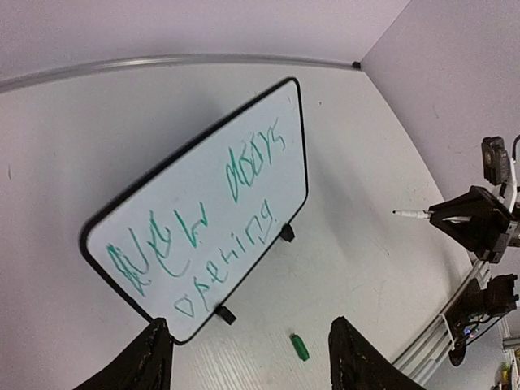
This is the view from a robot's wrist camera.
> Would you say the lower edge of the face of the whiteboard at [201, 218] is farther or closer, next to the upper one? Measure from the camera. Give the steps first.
Normal (right, down, forward): (0.80, 0.30, -0.52)
Result: Farther.
